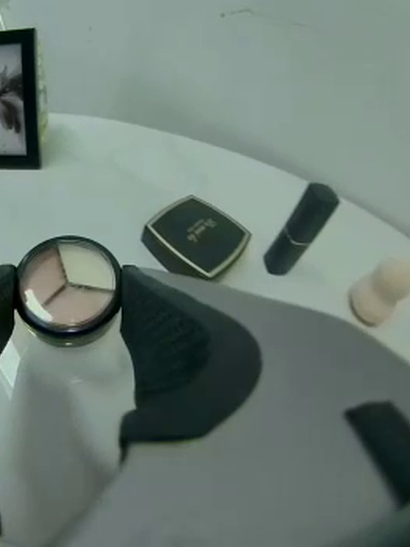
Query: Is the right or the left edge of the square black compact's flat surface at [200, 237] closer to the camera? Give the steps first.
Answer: Normal (right, down, forward): [0.30, -0.53, -0.79]
Result: Left
